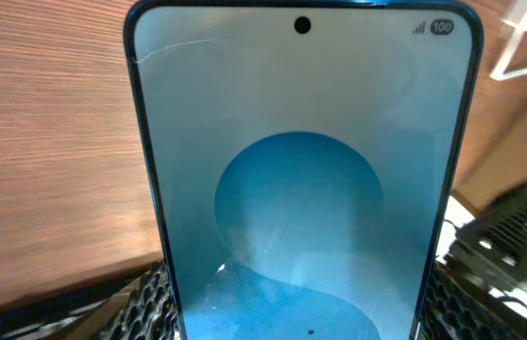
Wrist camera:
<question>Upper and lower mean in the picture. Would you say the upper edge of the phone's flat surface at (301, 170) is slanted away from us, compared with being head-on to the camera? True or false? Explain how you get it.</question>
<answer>Normal (right, down, forward): [-0.12, 0.37, -0.92]
Result: false</answer>
